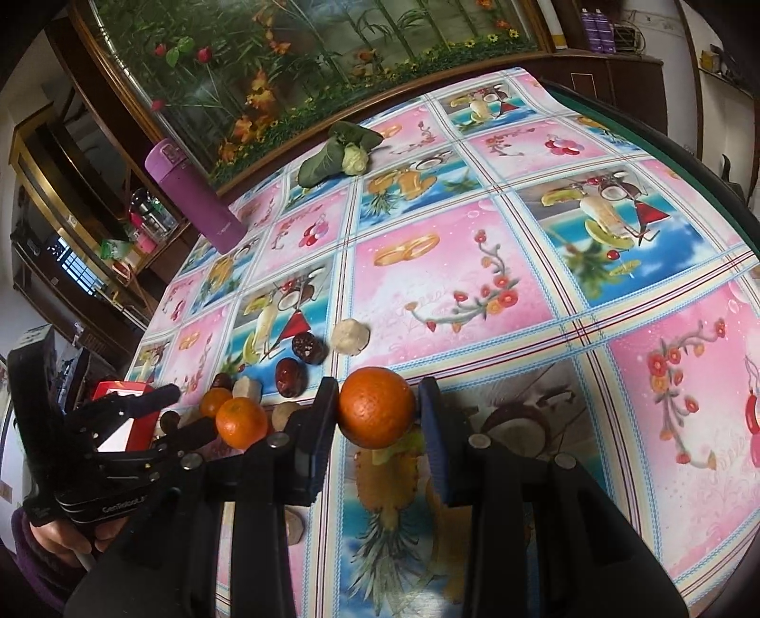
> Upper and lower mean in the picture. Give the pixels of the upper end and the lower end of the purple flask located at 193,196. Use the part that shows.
154,146 and 235,245
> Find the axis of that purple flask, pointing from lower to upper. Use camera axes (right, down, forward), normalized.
(-0.40, -0.60, -0.70)
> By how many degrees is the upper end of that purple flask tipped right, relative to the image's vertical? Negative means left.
-39
